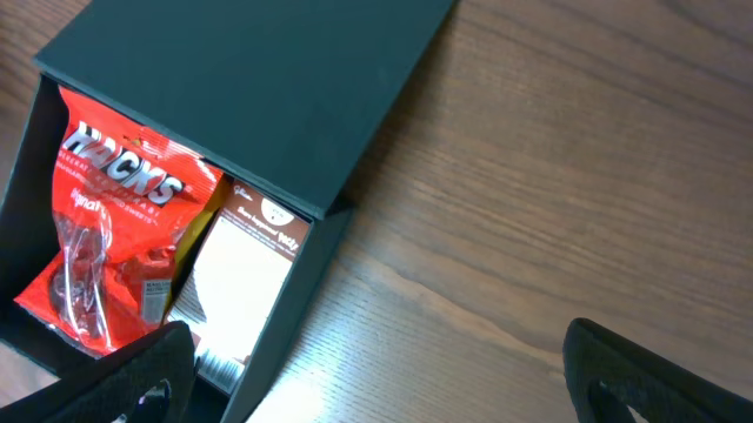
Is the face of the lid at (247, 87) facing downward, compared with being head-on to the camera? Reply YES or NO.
NO
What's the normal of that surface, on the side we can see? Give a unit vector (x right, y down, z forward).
(0.03, -0.30, -0.95)
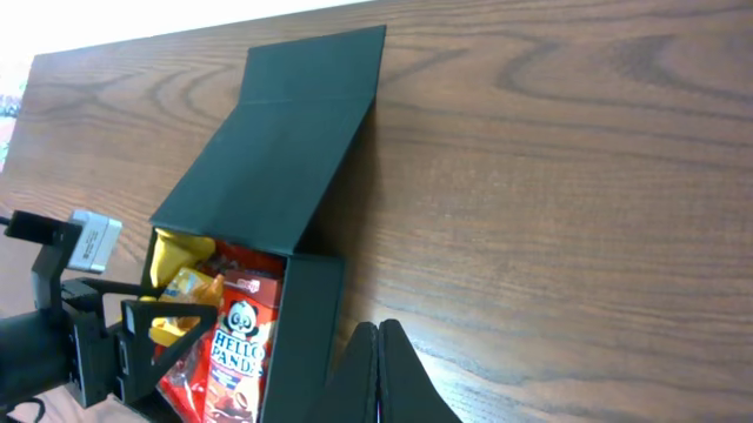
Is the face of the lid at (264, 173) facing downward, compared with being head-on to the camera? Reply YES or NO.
NO
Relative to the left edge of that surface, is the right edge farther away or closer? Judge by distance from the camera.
closer
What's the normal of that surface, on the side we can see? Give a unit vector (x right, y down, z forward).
(-0.34, -0.56, -0.75)
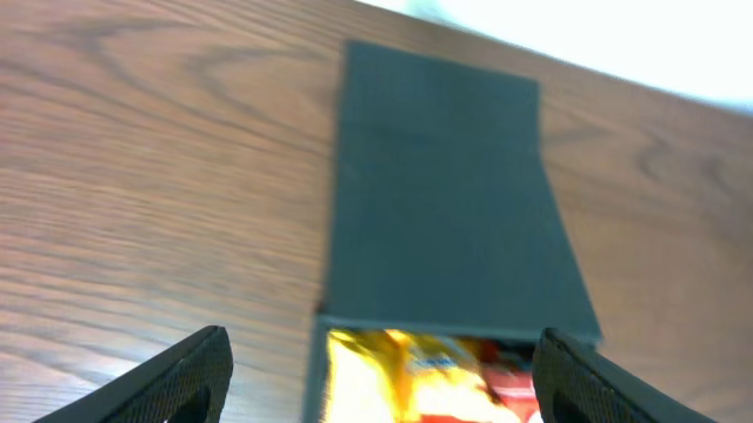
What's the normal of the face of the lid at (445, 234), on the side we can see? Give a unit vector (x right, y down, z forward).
(0.26, -0.55, -0.79)
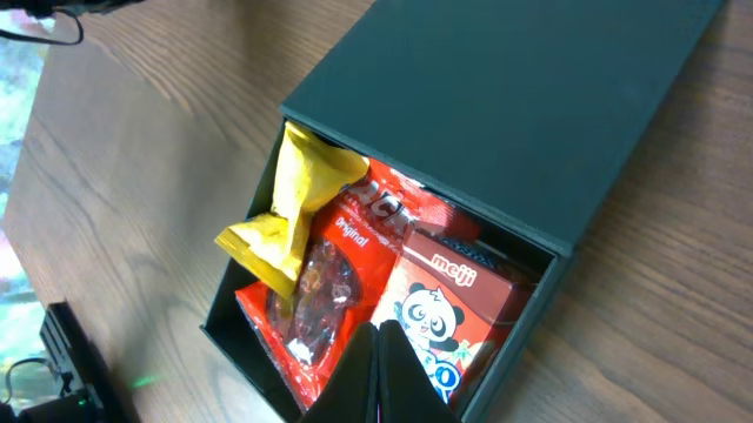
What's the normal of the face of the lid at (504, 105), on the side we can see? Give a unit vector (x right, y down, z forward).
(-0.27, -0.43, -0.86)
